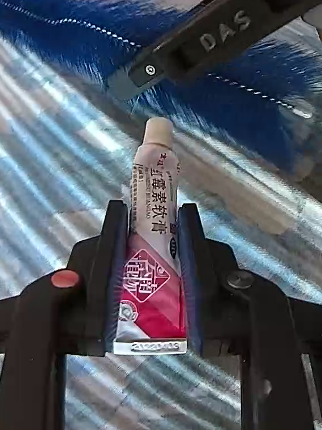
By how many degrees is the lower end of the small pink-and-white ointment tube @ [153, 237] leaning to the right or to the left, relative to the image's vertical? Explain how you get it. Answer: Ends: lower [149, 356]; upper [156, 117]
Result: 2° left.
